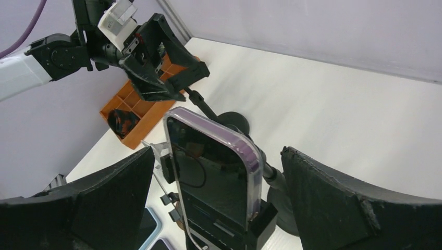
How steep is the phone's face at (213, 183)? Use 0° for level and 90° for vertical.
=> 55 degrees
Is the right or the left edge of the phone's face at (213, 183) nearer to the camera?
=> right
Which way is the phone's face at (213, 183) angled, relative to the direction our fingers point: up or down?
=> up
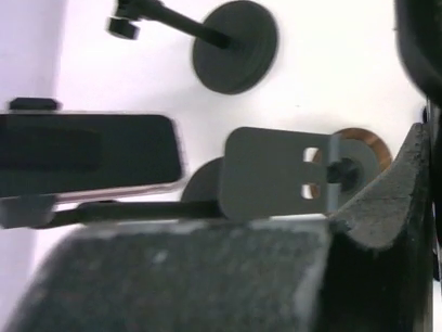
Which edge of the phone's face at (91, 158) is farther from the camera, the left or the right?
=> right
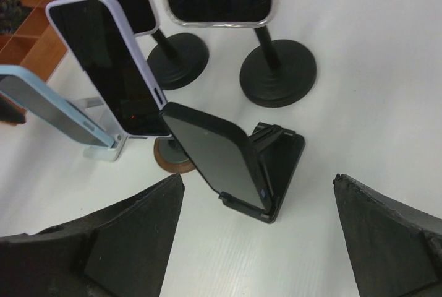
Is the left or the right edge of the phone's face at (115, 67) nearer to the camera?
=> right
